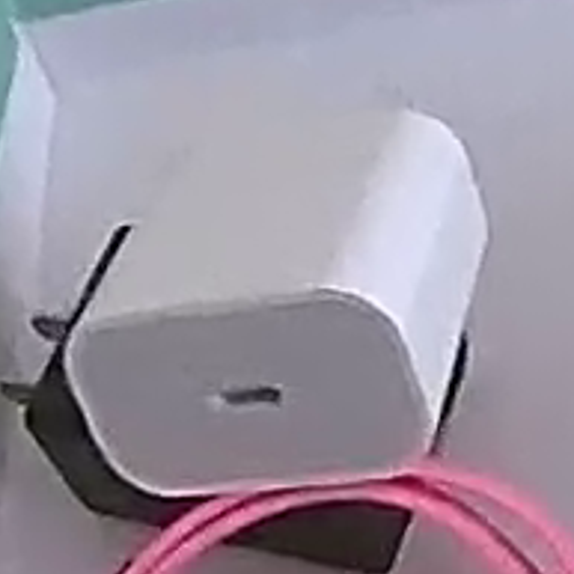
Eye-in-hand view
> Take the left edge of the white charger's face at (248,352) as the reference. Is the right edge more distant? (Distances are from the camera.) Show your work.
Normal (right, down, forward): [-0.27, 0.53, -0.81]
Result: nope
